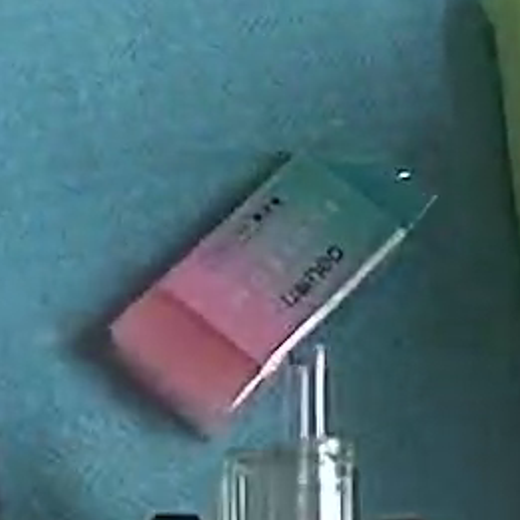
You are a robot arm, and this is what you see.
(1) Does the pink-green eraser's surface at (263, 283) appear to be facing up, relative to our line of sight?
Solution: Yes
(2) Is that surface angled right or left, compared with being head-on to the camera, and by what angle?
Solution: Right by 4°
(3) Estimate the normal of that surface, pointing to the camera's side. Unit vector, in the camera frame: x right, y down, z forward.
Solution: x=0.06, y=-0.50, z=-0.86
